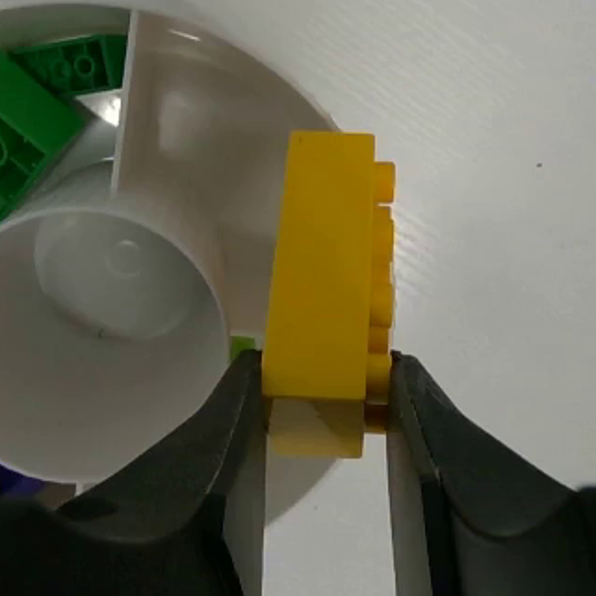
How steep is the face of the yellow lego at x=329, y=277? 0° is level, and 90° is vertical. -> 42 deg
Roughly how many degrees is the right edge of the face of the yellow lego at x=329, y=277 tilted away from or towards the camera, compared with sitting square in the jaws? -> 1 deg away
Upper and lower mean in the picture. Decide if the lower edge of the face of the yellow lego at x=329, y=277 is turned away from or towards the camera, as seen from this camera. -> Towards
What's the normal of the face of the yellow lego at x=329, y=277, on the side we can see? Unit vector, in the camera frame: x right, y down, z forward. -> (-0.03, -0.43, -0.90)
